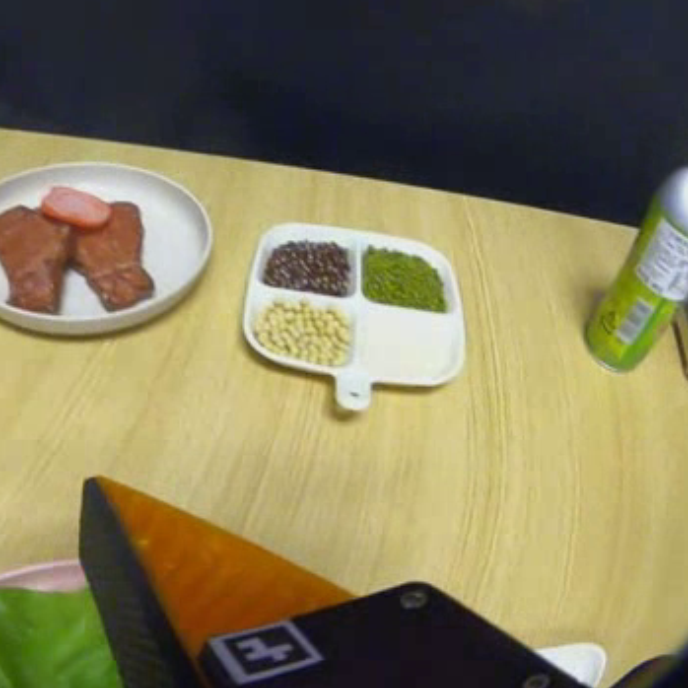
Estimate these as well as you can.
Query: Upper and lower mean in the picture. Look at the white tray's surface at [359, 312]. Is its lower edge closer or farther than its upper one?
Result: closer
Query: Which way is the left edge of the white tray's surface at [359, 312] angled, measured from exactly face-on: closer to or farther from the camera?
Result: closer to the camera
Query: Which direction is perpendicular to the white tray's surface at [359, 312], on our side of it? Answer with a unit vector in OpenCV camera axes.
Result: x=0.17, y=-0.68, z=-0.71
